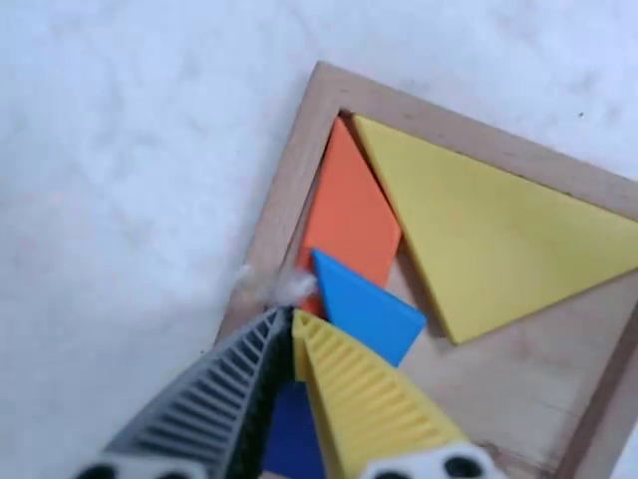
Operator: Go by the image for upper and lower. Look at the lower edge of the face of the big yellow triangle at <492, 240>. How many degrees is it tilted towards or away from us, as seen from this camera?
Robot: 5° away from us
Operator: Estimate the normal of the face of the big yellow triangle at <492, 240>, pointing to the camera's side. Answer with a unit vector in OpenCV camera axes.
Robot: [0.01, 0.08, -1.00]
